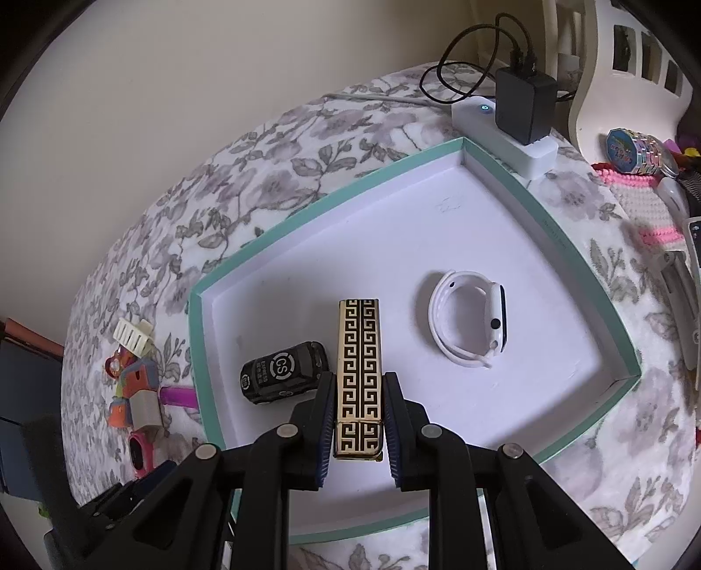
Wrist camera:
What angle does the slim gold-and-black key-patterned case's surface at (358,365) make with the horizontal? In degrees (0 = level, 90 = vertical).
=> 21°
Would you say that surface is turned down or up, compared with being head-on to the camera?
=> up
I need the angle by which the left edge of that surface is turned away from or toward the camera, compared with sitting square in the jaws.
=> 2° away
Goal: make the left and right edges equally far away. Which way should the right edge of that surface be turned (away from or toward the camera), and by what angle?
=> turn it 2° away from the camera
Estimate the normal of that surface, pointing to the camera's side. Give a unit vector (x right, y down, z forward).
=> [-0.05, -0.62, -0.78]
